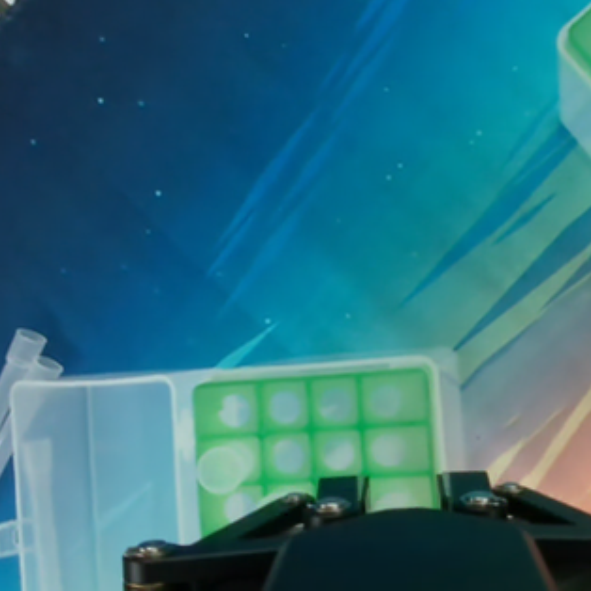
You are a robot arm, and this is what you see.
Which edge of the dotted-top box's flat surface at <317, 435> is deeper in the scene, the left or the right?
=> left
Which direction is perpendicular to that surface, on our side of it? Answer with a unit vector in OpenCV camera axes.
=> (-0.24, -0.02, -0.97)
